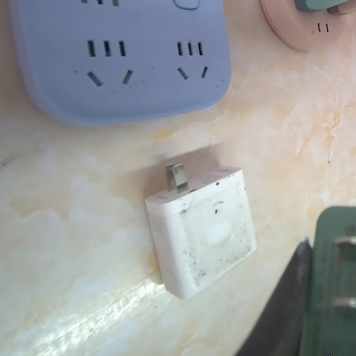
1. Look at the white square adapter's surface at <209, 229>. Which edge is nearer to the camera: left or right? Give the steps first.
Normal (right, down, forward): x=0.41, y=0.09, z=-0.91
Result: The left edge.
